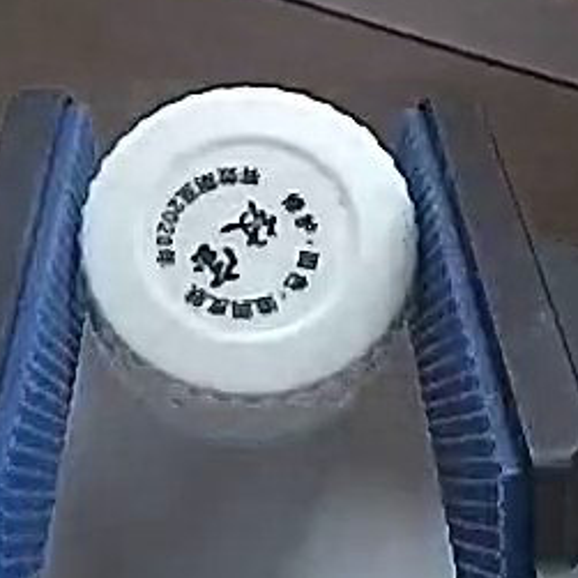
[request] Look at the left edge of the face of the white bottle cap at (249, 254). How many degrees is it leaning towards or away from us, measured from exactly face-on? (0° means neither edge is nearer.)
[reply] 0°
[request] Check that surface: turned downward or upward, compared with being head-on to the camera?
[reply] up
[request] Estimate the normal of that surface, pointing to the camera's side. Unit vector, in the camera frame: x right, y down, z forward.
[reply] [0.02, -0.22, -0.98]
